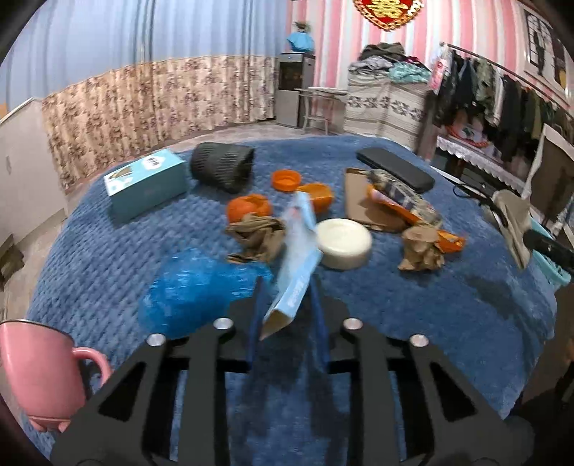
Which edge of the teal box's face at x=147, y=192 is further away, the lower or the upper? lower
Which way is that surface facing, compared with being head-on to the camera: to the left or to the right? right
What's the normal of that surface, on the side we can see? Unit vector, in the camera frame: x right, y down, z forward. [0.73, 0.47, -0.49]
